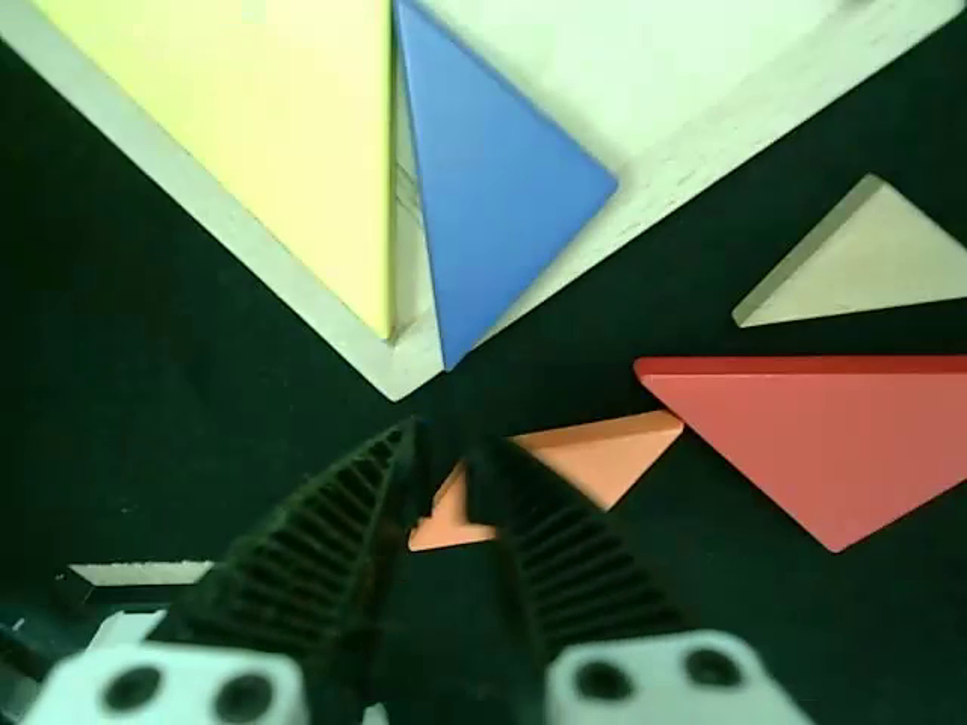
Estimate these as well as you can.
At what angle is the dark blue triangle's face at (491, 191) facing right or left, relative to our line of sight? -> 1 deg left
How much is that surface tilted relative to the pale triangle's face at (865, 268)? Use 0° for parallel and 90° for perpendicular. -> 2 deg
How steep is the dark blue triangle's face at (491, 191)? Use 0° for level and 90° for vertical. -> 2 deg
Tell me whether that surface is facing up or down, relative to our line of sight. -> down
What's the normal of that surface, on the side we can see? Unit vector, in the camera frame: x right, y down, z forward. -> [-0.02, 0.49, -0.87]
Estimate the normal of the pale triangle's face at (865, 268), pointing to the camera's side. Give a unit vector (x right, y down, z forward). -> [-0.05, 0.47, -0.88]
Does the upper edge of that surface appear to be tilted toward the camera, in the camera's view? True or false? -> true
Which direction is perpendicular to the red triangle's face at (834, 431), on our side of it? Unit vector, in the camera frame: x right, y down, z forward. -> [-0.05, 0.50, -0.87]
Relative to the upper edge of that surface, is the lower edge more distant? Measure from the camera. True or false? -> true
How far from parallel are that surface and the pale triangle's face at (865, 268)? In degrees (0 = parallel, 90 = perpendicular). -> 1 deg
